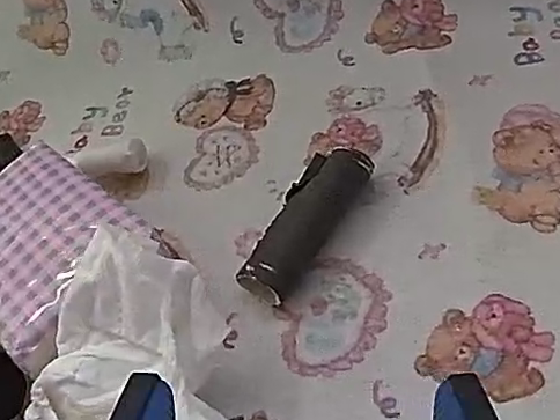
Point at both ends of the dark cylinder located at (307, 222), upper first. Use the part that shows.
(359, 148) and (254, 296)

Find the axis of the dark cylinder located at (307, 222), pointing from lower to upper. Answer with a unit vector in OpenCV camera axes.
x=0.55, y=-0.75, z=0.36

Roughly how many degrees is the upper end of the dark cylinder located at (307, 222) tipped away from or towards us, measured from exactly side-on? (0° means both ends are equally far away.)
away from us by 22°

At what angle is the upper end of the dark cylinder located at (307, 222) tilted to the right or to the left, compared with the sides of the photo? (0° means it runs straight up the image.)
to the right by 35°

